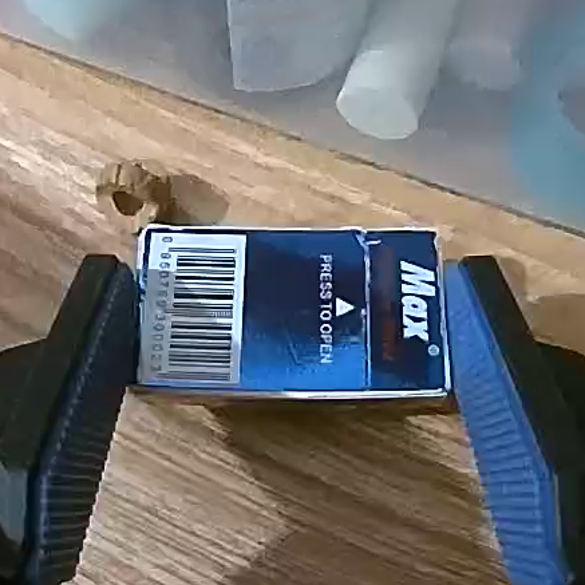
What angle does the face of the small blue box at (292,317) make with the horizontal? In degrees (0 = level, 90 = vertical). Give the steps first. Normal (right, down, forward): x=0.00, y=-0.33, z=-0.94
Up: x=-0.01, y=-0.40, z=-0.92
Result: 5°
